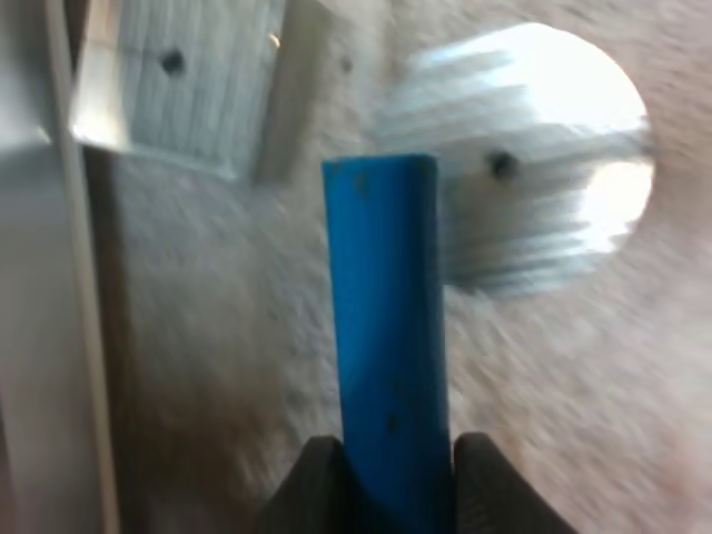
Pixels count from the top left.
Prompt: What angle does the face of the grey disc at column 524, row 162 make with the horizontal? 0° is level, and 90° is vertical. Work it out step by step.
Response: Normal (right, down, forward): [-0.25, 0.22, -0.94]
Up: [-0.23, 0.20, -0.95]
Result: 1 degree

